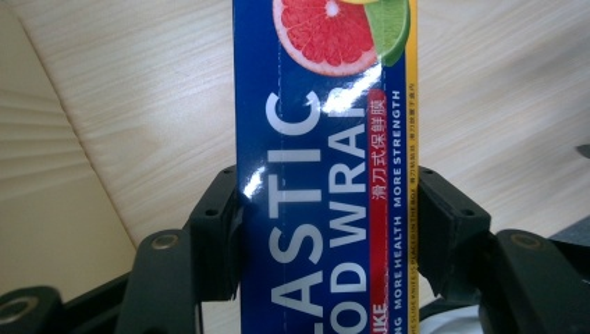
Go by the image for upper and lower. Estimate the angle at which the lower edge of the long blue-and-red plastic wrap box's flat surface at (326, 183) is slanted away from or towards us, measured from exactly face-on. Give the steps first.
Normal (right, down, forward): [0.03, 0.00, -1.00]
Result: away by 3°
